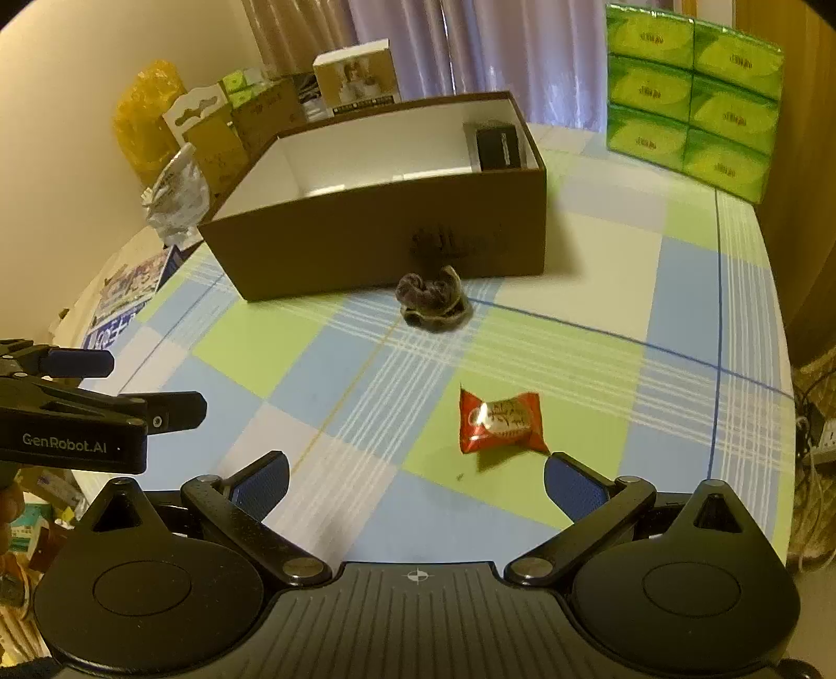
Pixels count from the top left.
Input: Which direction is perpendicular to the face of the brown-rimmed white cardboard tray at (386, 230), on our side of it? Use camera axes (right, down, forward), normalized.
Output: (-0.08, 0.79, -0.60)
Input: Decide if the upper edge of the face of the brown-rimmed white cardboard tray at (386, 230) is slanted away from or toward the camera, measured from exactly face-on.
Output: toward
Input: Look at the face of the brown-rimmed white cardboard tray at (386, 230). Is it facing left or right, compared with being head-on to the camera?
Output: left
